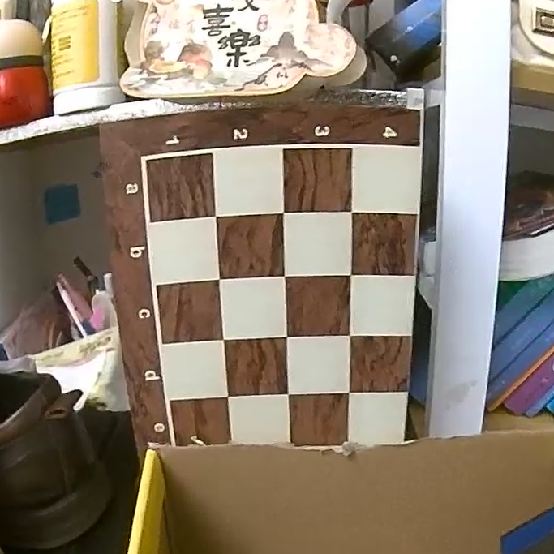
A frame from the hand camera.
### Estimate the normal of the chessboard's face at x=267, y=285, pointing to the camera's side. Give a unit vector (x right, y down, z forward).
x=-0.02, y=0.22, z=-0.98

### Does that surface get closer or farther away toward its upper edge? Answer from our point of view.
closer

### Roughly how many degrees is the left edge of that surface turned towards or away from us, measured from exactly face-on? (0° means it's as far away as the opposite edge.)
2° away

